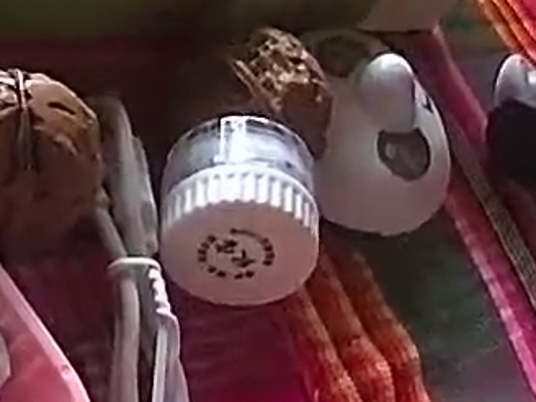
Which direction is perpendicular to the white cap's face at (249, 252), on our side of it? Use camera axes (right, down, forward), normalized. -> [0.01, 0.73, -0.69]
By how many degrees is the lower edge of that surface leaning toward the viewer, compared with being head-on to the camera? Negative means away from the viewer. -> -49
